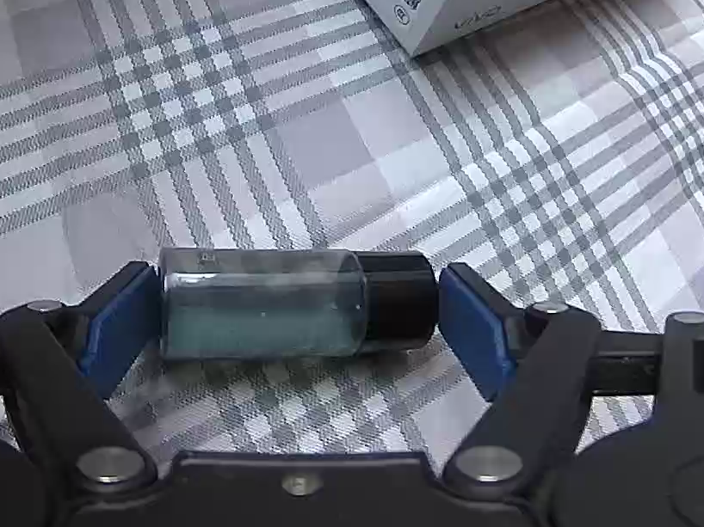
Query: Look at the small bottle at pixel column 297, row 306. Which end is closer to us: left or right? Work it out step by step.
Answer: Ends: right column 437, row 305; left column 157, row 302
Axis, left to right (right, down, forward): [0.95, 0.02, 0.30]
Result: The left end
